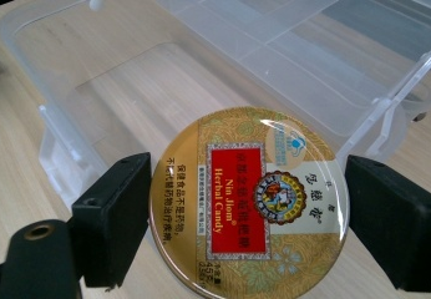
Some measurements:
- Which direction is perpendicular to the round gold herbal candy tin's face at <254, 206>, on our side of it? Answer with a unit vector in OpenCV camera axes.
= [-0.07, -0.30, -0.95]
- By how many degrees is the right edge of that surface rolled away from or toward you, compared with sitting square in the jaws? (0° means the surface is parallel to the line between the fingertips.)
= 4° toward
